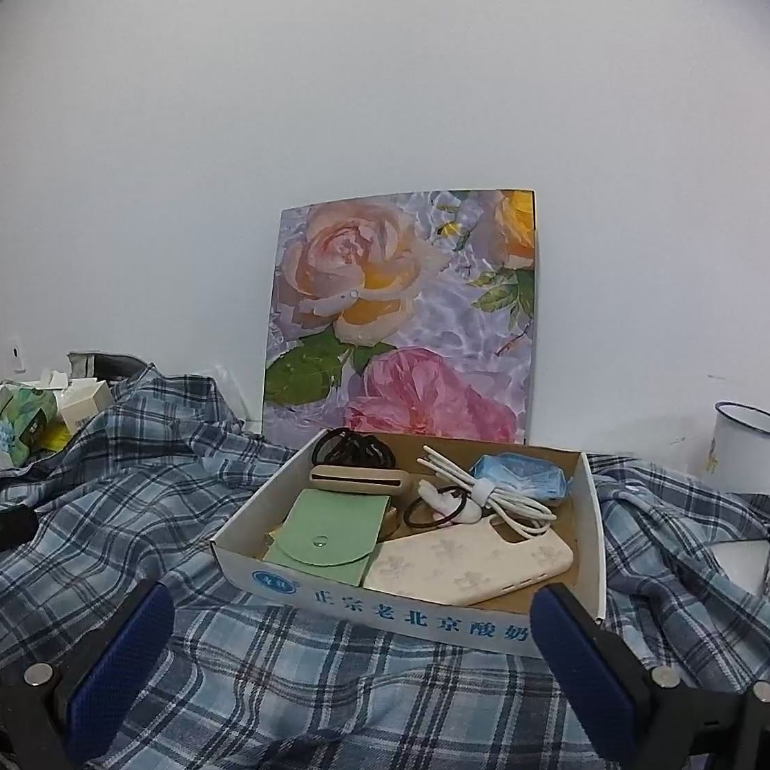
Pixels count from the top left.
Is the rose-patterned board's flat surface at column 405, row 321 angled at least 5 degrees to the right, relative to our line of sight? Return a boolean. False
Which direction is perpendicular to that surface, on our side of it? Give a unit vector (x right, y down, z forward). (-0.35, -0.05, -0.94)
